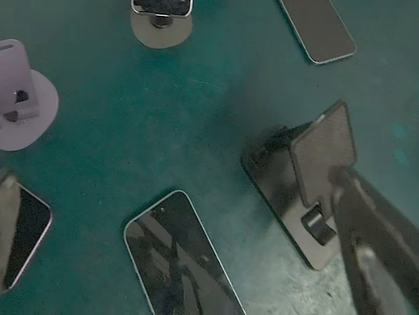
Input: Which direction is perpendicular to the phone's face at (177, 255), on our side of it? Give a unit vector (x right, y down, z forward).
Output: (0.14, -0.23, -0.96)
